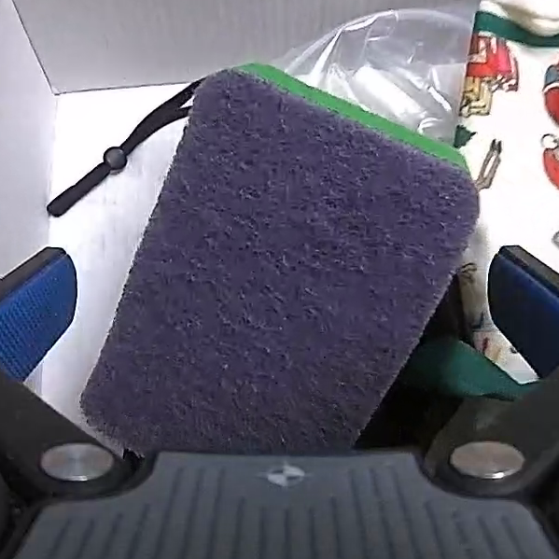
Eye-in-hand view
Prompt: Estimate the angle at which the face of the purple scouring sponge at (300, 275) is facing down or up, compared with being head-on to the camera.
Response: 9° down.

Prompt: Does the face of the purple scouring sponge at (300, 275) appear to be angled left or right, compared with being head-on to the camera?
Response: Left.

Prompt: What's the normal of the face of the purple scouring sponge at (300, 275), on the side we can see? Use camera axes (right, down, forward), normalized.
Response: x=-0.20, y=0.16, z=-0.97

